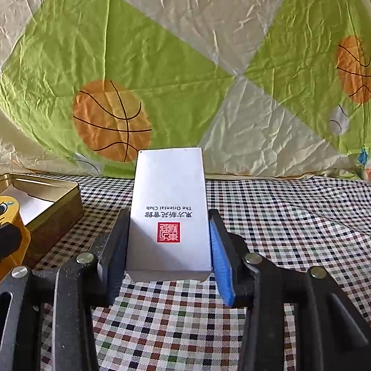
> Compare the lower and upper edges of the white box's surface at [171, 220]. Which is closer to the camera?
Lower.
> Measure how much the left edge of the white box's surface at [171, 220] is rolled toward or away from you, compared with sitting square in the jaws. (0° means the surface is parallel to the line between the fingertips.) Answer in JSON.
{"direction": "away", "degrees": 4}
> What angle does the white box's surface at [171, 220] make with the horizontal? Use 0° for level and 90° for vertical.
31°.
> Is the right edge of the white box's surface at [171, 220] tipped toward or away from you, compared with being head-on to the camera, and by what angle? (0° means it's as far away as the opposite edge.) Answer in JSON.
{"direction": "toward", "degrees": 4}
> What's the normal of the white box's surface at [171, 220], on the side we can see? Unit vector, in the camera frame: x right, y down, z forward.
x=-0.01, y=-0.56, z=-0.83
